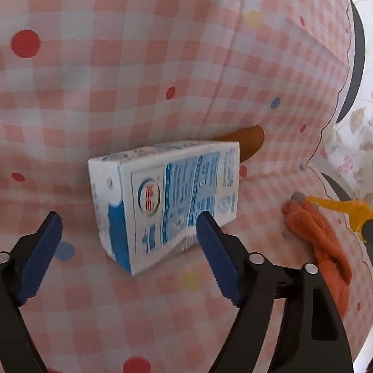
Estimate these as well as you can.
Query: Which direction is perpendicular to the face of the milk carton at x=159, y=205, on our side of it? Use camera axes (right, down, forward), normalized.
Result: (0.78, 0.25, -0.57)
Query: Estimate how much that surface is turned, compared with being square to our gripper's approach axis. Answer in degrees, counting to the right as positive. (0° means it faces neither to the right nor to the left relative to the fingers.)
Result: 36
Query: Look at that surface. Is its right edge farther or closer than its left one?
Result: Farther.
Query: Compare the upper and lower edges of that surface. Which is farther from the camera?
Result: Lower.
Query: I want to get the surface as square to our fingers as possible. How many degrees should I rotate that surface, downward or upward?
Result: Turn it down by 4 degrees.
